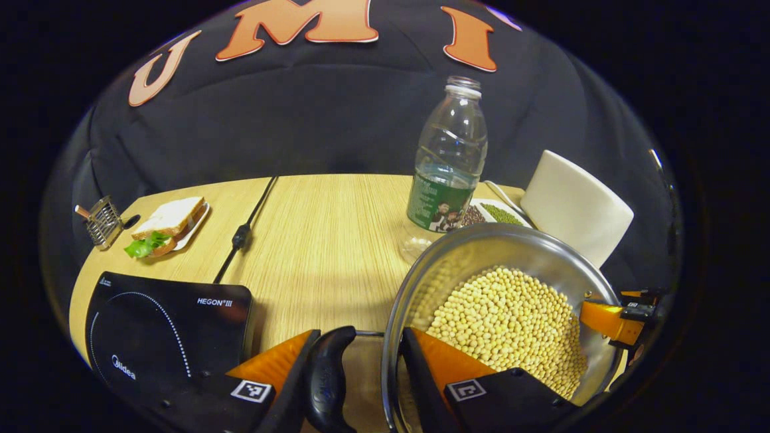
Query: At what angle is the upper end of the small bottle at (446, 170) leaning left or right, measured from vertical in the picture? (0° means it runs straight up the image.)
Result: right by 15°
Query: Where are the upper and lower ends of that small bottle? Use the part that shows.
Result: (464, 77) and (413, 264)
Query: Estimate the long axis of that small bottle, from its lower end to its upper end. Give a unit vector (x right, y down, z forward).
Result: [0.19, -0.89, -0.41]
